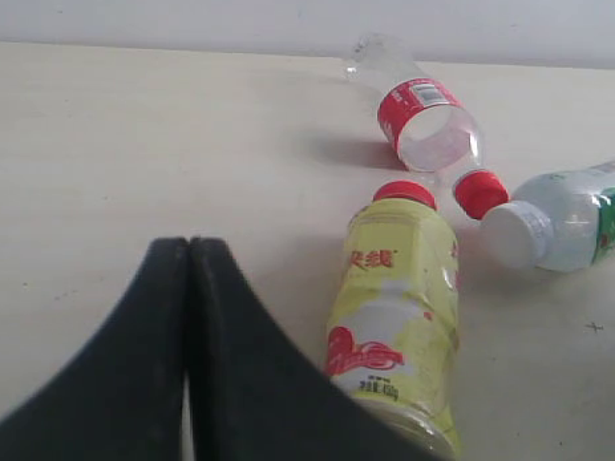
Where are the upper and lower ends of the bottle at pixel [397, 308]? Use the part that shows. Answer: [401, 181] and [392, 449]
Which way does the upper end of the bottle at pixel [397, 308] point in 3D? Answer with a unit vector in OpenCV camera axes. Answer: [0.15, -0.60, 0.79]
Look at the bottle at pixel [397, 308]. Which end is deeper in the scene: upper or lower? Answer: upper
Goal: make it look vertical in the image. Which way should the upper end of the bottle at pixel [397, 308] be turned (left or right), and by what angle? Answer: turn it left by 2 degrees
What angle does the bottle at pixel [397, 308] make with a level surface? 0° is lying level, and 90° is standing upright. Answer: 1 degree
